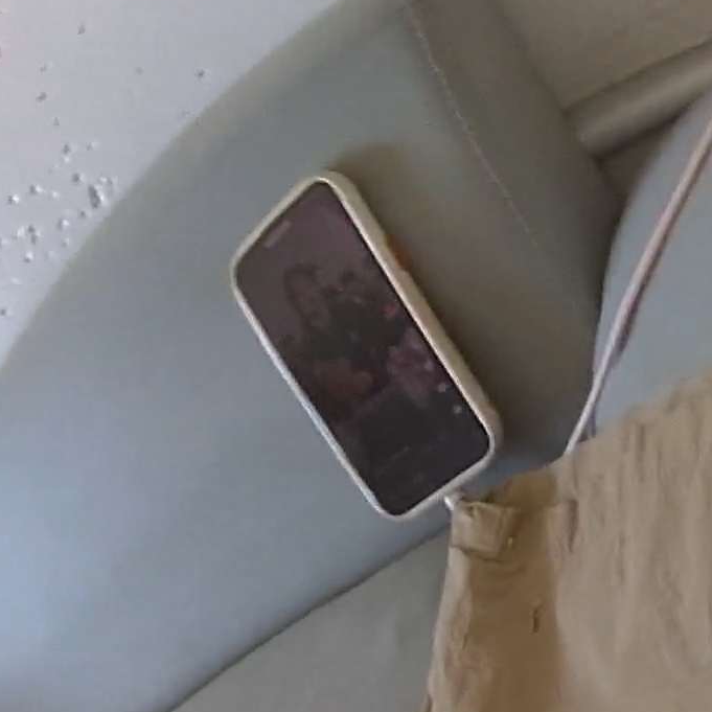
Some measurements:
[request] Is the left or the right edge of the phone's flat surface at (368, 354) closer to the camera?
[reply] right
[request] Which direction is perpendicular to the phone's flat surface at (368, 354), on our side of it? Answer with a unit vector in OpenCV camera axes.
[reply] x=-0.51, y=0.25, z=-0.82
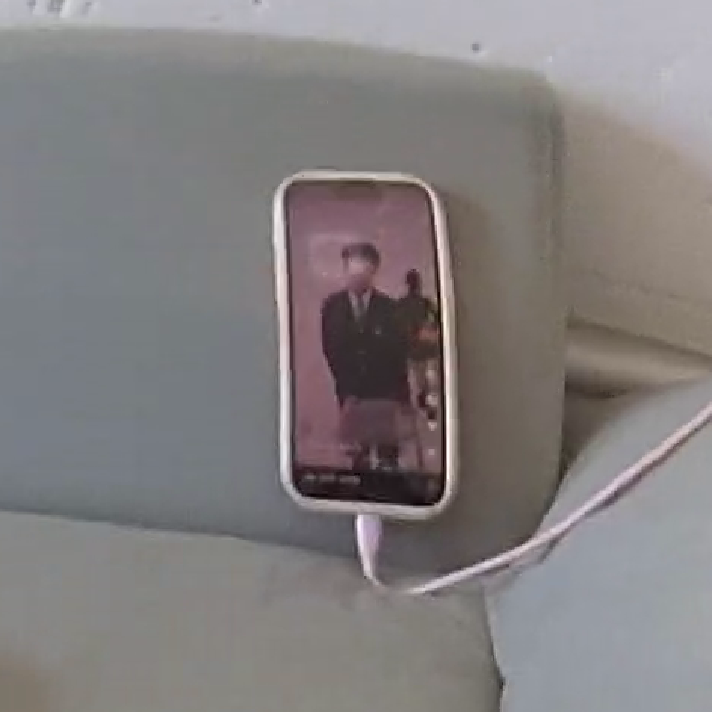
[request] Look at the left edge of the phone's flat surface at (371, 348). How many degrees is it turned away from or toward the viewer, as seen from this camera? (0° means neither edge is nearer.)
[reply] 1 deg away
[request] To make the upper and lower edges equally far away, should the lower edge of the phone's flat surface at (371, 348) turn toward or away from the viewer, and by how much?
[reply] turn it 14 deg away from the viewer
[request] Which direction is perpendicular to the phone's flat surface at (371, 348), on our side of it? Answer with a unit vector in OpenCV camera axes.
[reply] x=-0.03, y=-0.23, z=-0.97
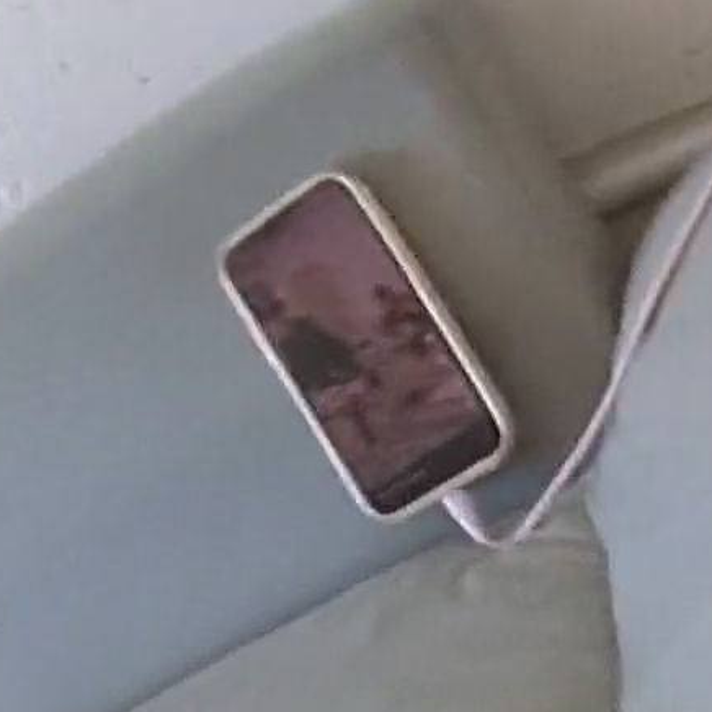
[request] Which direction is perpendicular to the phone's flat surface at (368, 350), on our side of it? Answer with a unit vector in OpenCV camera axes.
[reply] x=-0.40, y=0.02, z=-0.92
